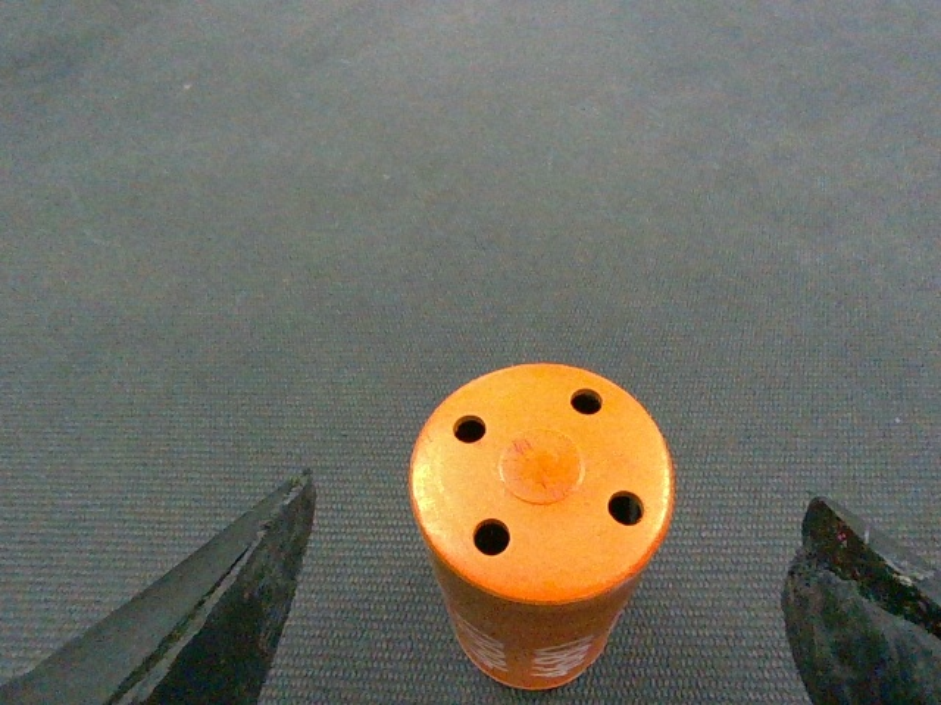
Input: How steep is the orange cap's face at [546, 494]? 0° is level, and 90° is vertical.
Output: 5°
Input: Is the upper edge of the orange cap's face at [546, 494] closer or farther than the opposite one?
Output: farther
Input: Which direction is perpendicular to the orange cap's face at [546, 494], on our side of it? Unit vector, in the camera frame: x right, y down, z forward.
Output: (-0.03, -0.61, -0.79)
